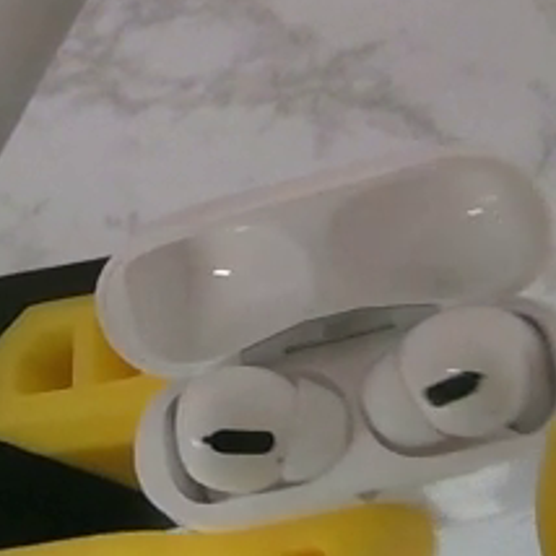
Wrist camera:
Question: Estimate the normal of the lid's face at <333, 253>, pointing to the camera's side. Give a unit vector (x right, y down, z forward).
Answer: [-0.08, 0.39, -0.92]

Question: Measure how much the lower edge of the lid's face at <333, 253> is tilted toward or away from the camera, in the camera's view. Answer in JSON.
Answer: {"direction": "away", "degrees": 22}

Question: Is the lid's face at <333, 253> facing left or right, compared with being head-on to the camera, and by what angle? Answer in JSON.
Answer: {"direction": "left", "degrees": 2}

